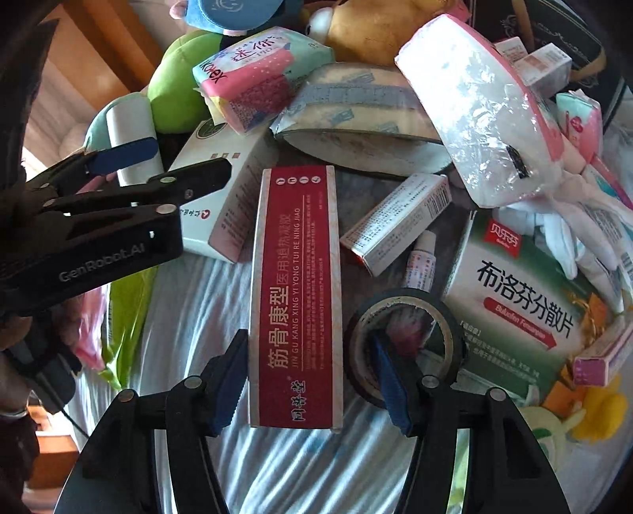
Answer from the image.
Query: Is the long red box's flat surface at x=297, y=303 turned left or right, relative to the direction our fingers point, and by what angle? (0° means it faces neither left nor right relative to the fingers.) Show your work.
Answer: Normal (right, down, forward): [-0.09, -0.38, -0.92]
Fingers: [-0.02, -0.20, 0.98]
Result: left by 8°
